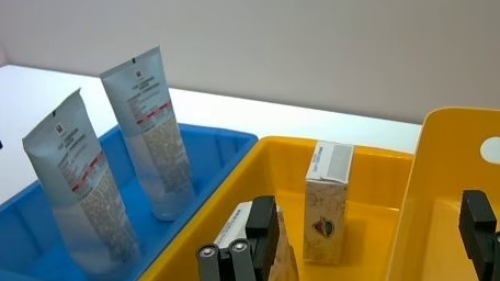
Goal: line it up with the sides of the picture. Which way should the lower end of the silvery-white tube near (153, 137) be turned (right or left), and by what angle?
turn it left by 16 degrees
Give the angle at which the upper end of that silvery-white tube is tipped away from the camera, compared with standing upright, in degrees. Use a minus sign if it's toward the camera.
6
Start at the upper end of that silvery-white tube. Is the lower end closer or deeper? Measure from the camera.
deeper
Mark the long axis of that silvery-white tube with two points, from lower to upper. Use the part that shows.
(177, 218) and (128, 52)
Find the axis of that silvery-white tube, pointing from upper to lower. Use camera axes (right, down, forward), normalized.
(0.14, 0.88, 0.45)
